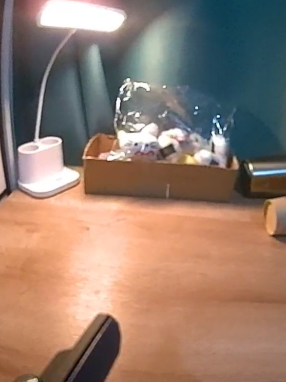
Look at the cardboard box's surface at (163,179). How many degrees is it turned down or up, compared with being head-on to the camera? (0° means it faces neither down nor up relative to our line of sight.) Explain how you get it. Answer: Normal (right, down, forward): [-0.07, 0.49, -0.87]
Result: down by 27°
